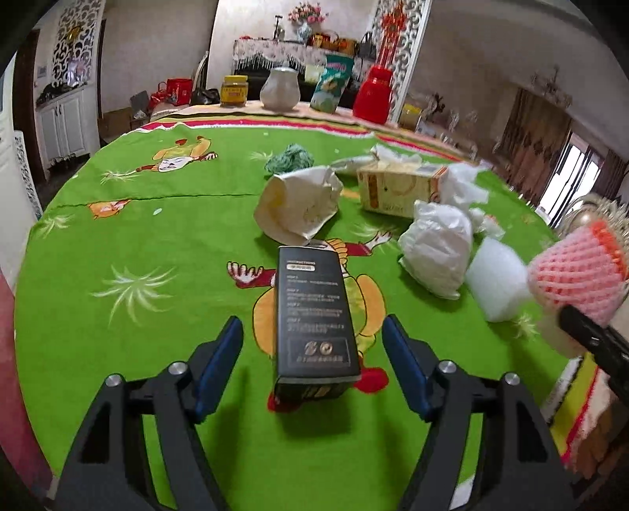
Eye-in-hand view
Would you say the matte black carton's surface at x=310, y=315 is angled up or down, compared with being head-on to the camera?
up
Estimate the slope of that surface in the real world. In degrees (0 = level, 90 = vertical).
1 deg
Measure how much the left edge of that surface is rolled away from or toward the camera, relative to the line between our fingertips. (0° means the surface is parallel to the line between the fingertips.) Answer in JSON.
{"direction": "toward", "degrees": 10}
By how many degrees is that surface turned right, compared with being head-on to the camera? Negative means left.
12
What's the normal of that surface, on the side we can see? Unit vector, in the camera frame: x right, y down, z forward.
(0.18, -0.72, -0.67)
